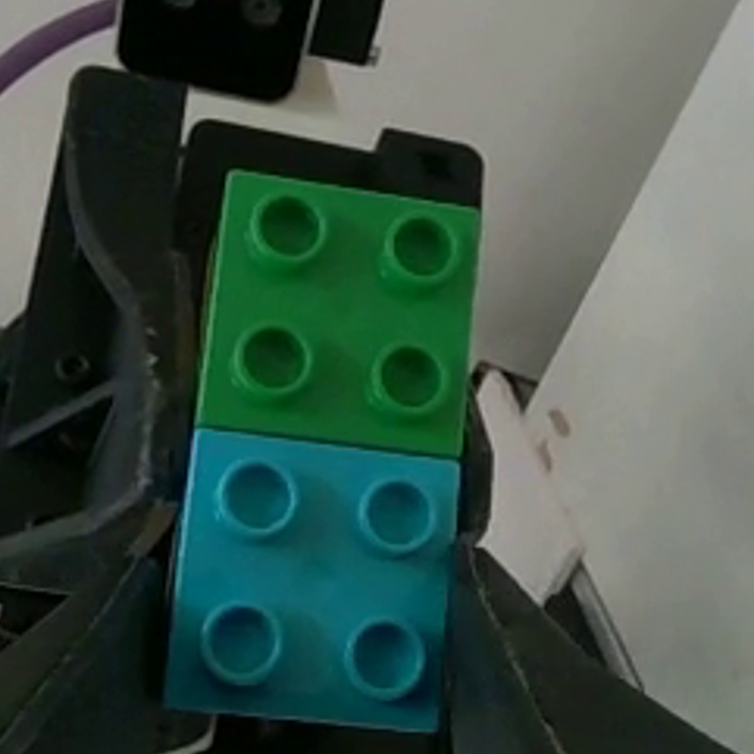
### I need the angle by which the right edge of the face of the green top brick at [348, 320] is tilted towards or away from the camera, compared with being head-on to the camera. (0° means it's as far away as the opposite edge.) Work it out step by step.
Normal (right, down, forward): [0.07, -0.25, -0.96]
Result: away from the camera by 3°

